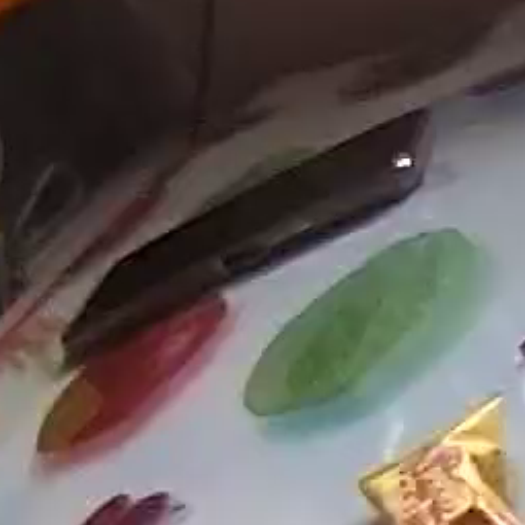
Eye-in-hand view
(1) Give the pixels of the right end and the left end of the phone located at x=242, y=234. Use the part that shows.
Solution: x=435, y=141 and x=56, y=340
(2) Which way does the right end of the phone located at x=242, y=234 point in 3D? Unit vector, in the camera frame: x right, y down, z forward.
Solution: x=0.85, y=-0.39, z=-0.36
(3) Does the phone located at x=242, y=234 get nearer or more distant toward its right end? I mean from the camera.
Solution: Nearer.
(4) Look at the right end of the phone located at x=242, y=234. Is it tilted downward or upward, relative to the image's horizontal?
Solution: Up.
